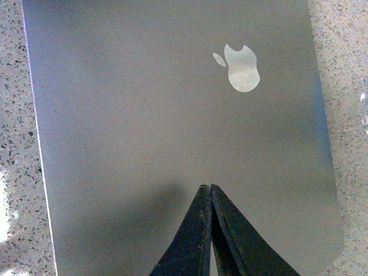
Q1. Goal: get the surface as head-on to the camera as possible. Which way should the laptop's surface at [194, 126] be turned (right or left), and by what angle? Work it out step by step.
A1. Normal (right, down, forward): (0.53, -0.15, -0.84)
Result: Turn it 35° left

